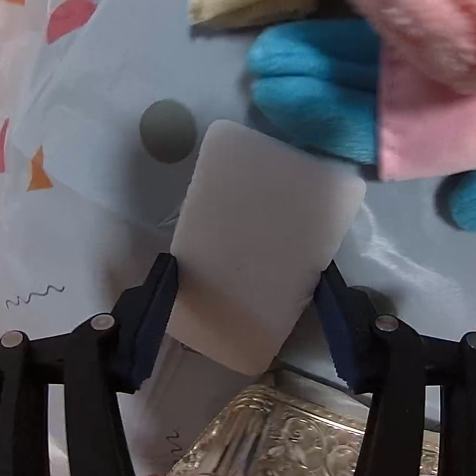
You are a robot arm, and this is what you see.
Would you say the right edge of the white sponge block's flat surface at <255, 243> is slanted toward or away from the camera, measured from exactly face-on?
Toward

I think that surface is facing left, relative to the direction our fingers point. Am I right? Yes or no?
Yes

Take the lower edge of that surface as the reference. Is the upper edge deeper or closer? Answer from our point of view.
Closer

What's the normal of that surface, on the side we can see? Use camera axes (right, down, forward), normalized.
(-0.28, 0.32, -0.91)

